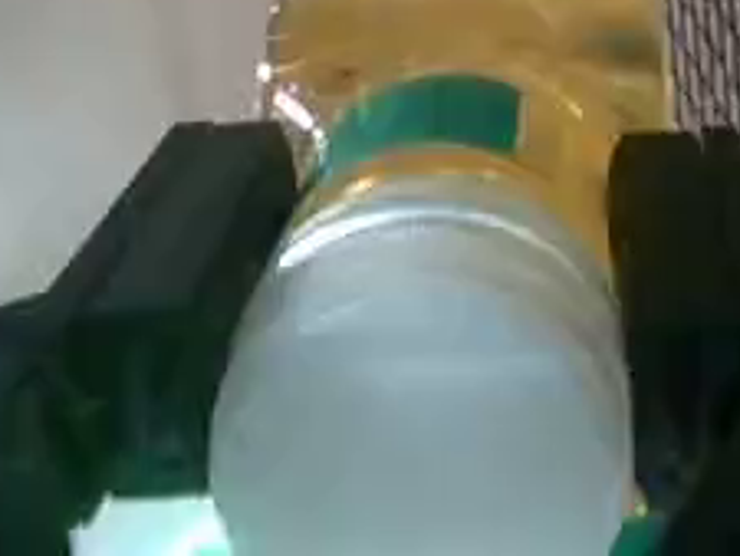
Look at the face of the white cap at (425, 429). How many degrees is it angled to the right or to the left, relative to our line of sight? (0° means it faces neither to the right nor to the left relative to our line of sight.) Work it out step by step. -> Normal (right, down, forward): [-0.13, 0.45, -0.88]
Result: Left by 6°.
